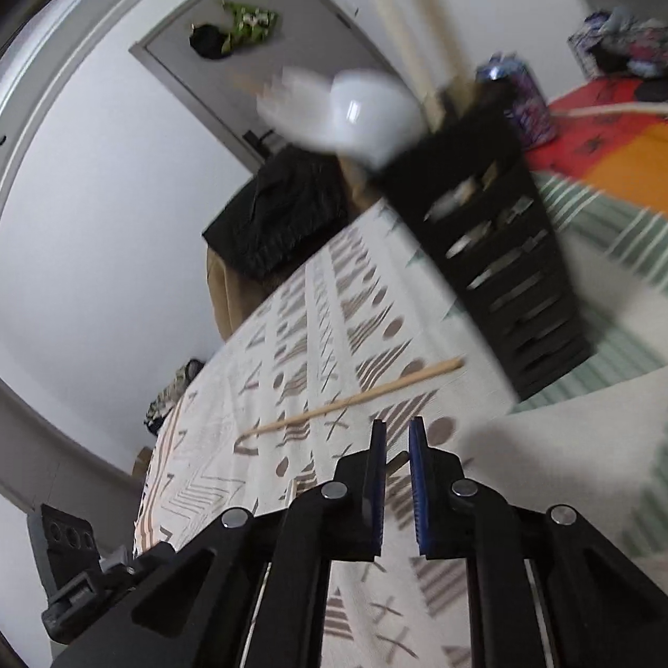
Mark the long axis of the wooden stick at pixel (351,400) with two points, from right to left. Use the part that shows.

(463,360) and (238,437)

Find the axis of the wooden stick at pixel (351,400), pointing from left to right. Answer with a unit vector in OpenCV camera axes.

(0.73, -0.37, -0.58)

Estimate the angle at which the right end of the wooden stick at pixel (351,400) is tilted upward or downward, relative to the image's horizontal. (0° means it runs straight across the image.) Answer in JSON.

{"direction": "up", "degrees": 19}

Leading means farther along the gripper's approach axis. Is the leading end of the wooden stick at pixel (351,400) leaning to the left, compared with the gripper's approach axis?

yep

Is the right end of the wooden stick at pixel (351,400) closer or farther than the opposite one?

closer

